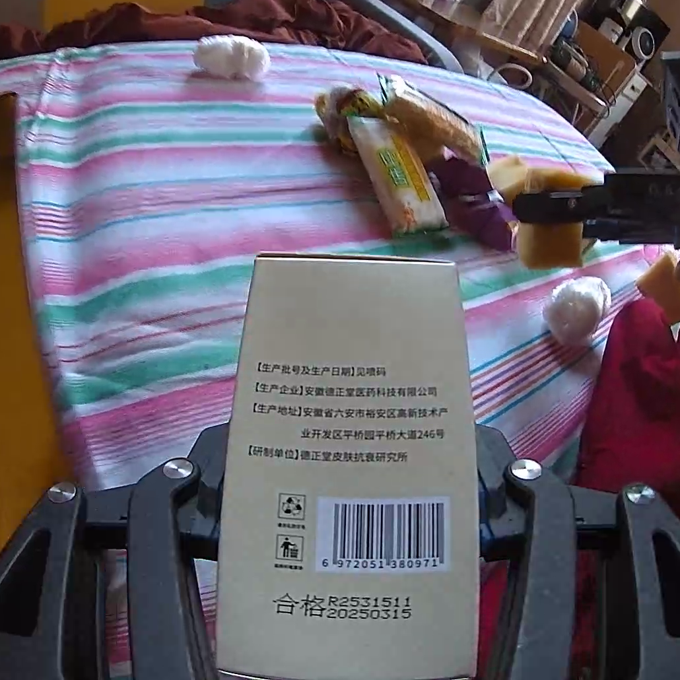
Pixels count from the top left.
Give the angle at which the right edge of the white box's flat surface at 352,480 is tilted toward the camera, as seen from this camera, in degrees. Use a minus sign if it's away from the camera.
1
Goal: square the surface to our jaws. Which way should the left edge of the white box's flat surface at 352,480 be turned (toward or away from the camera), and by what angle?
turn it 2 degrees toward the camera
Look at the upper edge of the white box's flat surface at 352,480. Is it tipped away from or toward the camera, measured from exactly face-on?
away from the camera
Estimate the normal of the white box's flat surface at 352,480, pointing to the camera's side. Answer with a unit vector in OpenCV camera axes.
x=-0.03, y=-0.53, z=-0.85
